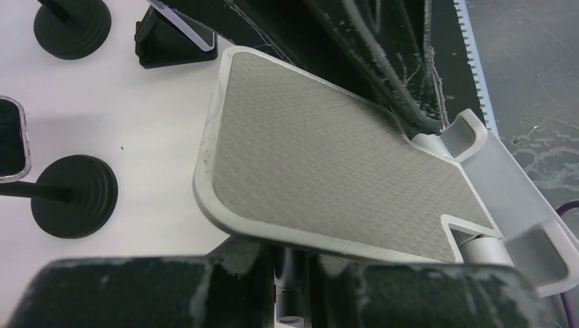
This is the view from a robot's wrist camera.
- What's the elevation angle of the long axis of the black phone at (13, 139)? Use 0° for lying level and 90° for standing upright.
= 3 degrees
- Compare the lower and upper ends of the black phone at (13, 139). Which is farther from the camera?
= The upper end
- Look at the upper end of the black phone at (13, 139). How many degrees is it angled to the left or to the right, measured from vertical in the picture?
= To the left by 5 degrees
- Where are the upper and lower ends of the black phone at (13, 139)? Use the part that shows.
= (9, 96) and (16, 181)
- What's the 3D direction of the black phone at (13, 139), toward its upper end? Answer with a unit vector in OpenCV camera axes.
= x=-0.22, y=-0.96, z=0.15
